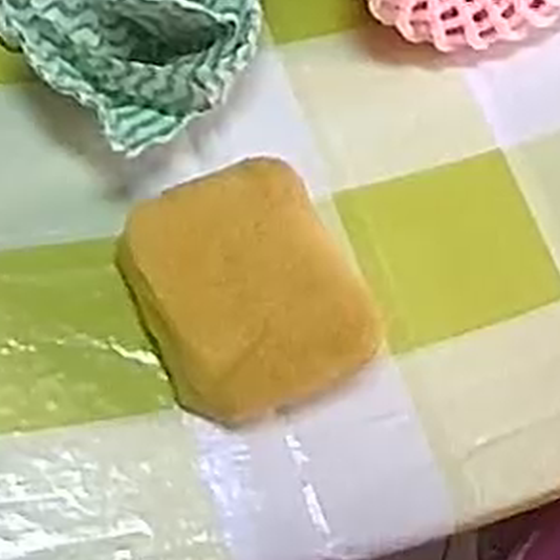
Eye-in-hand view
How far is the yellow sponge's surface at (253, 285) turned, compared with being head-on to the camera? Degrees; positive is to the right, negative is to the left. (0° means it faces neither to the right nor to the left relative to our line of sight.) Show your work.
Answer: Normal (right, down, forward): [0.12, -0.31, -0.94]
Result: 6
